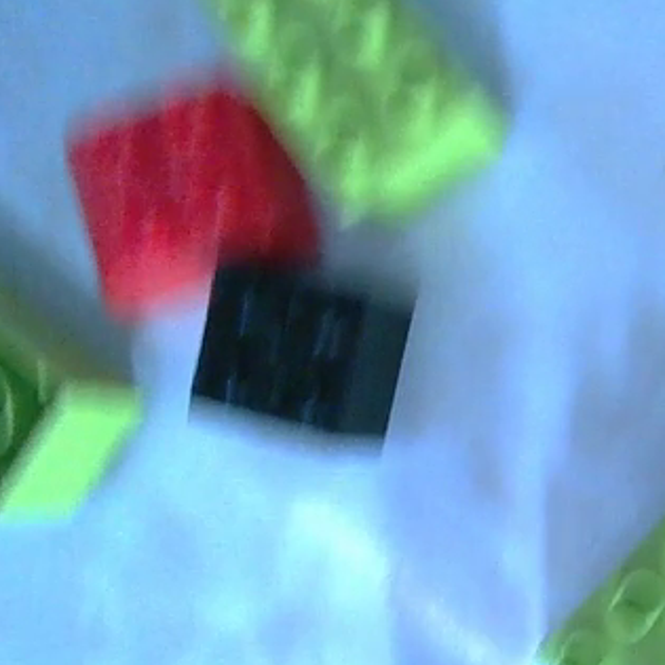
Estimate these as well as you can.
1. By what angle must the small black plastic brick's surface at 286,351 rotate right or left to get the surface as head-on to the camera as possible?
Turn it 32 degrees right.
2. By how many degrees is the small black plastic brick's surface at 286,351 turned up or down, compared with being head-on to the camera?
6 degrees up.
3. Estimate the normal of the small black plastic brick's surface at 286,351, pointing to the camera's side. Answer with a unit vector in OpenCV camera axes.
[-0.48, -0.12, -0.87]
